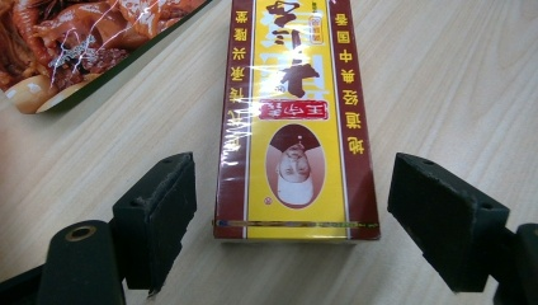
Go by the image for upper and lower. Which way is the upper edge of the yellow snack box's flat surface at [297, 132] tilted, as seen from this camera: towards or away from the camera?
away

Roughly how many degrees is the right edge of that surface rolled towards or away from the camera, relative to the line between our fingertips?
1 deg towards

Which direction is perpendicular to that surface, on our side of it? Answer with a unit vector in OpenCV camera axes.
(-0.01, -0.38, -0.92)

